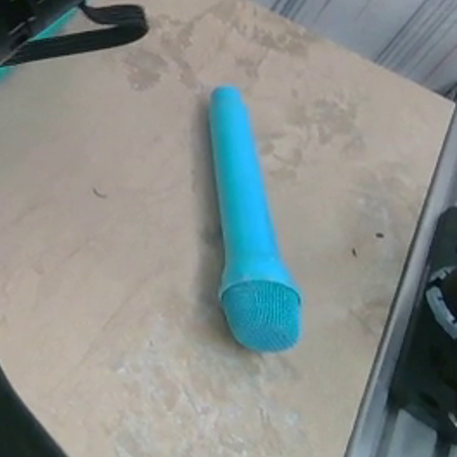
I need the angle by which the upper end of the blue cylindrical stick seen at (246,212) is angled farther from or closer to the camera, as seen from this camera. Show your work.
Ends: upper (223,87); lower (271,350)
Axis, lower to upper (right, down, forward): x=-0.07, y=-0.77, z=0.63
Result: 42° farther

